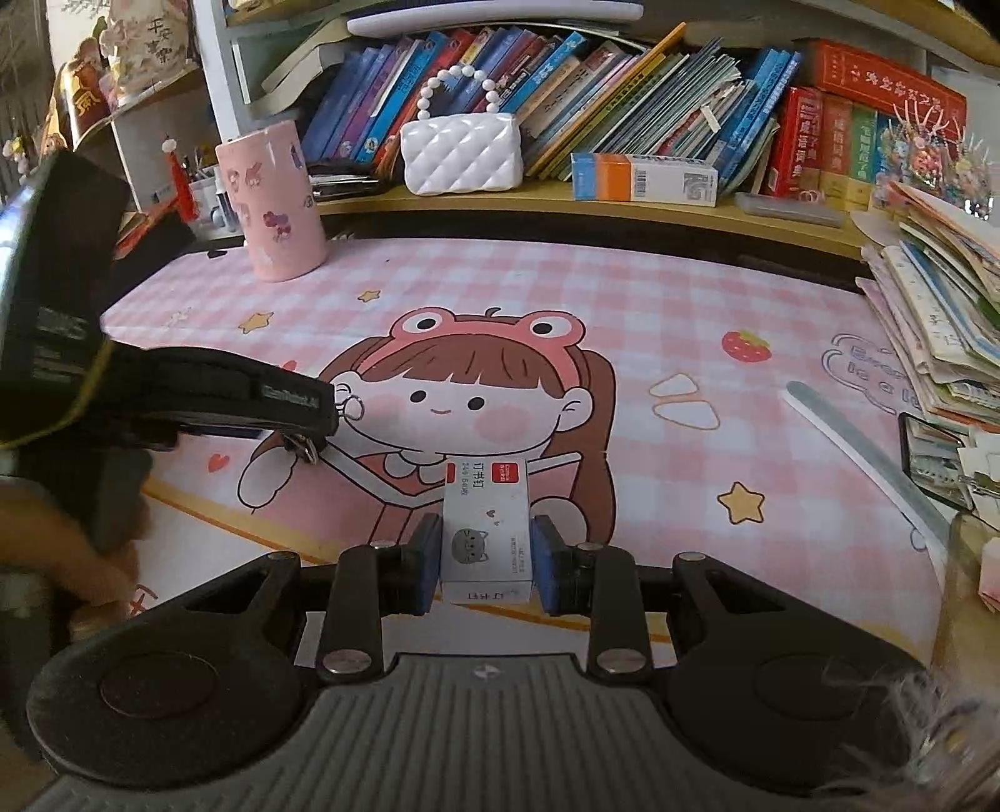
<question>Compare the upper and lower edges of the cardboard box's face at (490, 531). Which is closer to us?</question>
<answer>lower</answer>
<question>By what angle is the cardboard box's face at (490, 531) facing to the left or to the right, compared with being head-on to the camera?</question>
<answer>left by 5°</answer>
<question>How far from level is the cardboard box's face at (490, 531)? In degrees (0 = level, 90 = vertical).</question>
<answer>7°</answer>
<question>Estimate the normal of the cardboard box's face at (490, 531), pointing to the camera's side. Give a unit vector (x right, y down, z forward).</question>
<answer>(-0.06, -0.65, -0.76)</answer>
